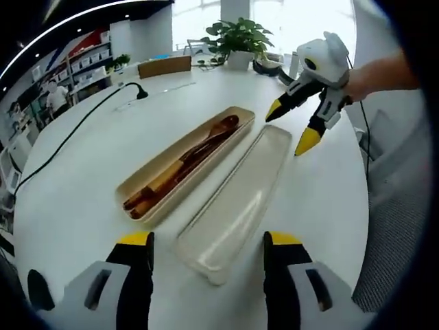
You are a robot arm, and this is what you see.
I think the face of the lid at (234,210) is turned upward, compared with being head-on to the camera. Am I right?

yes

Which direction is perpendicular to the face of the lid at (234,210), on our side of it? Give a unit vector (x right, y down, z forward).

[0.04, -0.69, -0.72]

